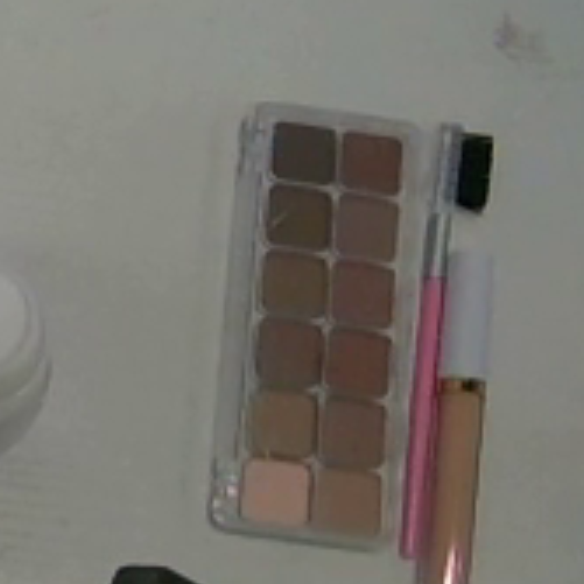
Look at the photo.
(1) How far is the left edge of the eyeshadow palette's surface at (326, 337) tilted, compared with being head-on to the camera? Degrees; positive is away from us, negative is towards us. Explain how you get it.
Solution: Normal (right, down, forward): (0.36, -0.27, -0.89)
Result: -23
